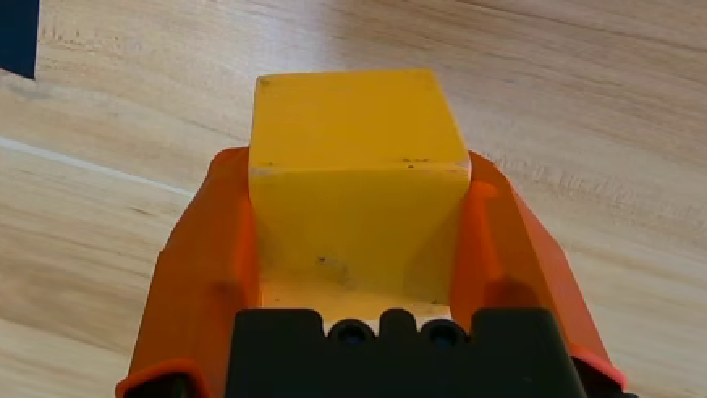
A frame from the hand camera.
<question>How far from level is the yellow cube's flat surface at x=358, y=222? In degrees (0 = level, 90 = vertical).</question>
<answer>12 degrees</answer>
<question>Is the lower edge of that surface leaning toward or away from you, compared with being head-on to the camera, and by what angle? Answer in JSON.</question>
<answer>{"direction": "away", "degrees": 40}</answer>
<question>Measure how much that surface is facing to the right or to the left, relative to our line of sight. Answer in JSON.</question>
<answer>{"direction": "right", "degrees": 4}</answer>
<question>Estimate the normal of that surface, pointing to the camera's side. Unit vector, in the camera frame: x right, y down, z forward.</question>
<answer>[0.04, 0.61, -0.79]</answer>
